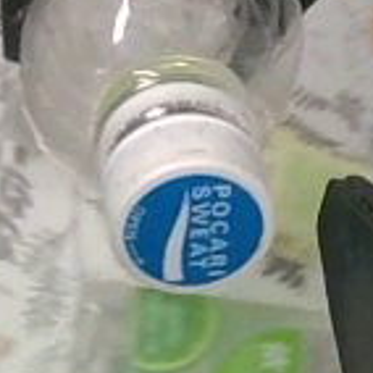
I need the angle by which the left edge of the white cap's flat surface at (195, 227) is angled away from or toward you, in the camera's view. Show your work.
Normal (right, down, forward): (0.16, 0.59, -0.79)
Result: toward me by 12 degrees
